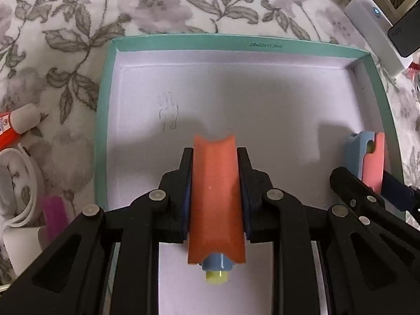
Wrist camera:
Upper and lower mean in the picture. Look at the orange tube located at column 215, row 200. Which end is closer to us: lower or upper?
Lower.
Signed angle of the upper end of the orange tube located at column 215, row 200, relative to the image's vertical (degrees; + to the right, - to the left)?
0
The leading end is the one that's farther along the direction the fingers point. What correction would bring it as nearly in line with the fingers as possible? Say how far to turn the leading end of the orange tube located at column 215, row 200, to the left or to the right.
Turn it 1° left.
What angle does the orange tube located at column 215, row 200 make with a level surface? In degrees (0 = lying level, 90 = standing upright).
27°.
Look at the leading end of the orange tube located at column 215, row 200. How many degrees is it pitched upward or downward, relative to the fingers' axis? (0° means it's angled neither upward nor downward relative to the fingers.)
25° up.
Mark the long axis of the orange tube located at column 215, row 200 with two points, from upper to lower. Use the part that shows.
column 215, row 136 and column 215, row 264
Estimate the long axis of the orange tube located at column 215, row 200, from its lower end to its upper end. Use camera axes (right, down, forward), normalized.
(0.02, -0.82, 0.56)
